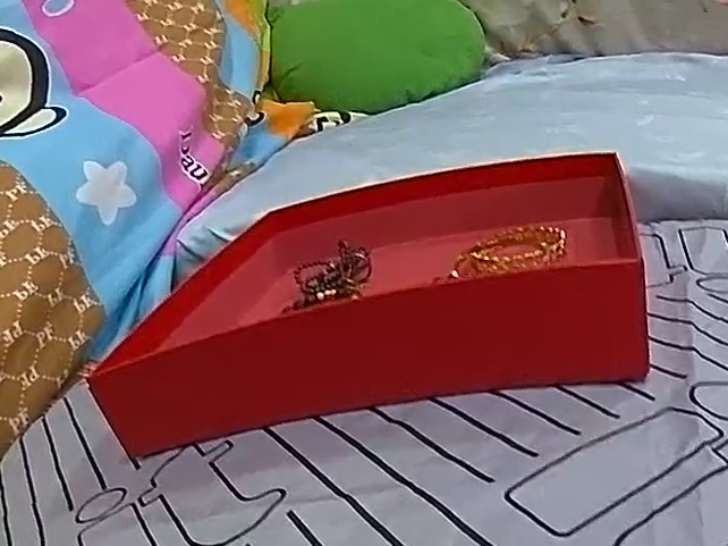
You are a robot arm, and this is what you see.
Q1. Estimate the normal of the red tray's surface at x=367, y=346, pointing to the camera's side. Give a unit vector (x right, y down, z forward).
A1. x=-0.23, y=0.39, z=-0.89

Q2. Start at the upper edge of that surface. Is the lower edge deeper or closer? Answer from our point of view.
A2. deeper

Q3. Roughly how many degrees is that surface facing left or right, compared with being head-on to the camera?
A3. 14 degrees left

